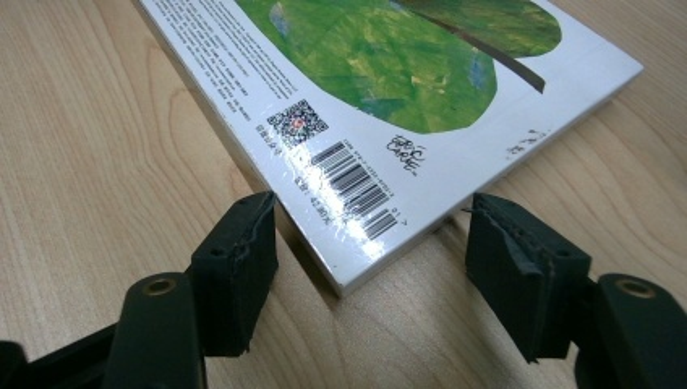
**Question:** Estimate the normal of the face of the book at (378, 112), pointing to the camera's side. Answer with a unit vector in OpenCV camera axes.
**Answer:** [-0.01, -0.40, -0.92]

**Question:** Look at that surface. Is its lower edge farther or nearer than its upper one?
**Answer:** nearer

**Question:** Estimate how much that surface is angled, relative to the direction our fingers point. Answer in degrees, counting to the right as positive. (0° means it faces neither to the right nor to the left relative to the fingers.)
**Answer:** -2

